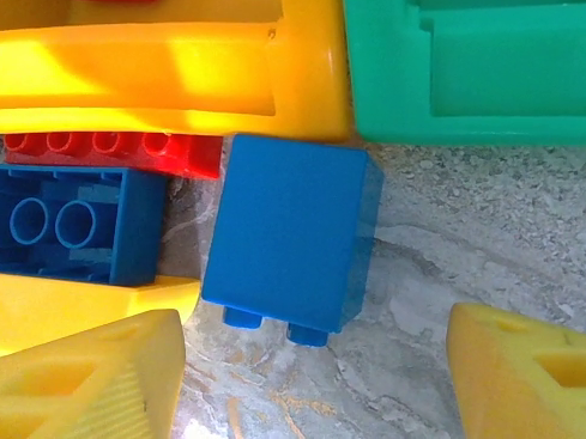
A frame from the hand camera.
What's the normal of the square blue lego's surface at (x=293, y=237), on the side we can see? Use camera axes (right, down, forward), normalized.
(-0.30, -0.04, -0.95)
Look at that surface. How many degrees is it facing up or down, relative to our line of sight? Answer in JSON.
{"direction": "up", "degrees": 1}
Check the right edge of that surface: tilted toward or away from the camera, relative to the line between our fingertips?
toward
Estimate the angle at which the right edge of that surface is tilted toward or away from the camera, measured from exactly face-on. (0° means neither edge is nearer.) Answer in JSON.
{"direction": "toward", "degrees": 18}
